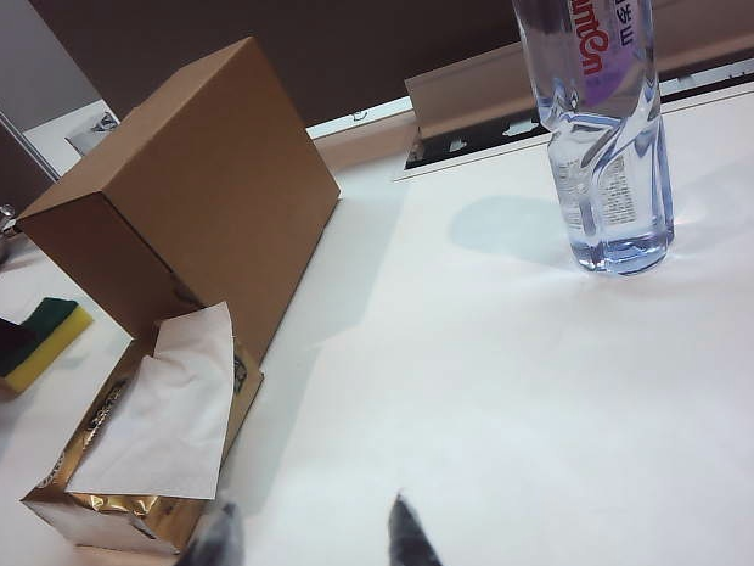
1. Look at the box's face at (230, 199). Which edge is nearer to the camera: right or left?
Left
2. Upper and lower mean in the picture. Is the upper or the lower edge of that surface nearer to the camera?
Lower
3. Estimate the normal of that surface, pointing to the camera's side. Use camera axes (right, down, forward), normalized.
(0.88, -0.14, -0.45)
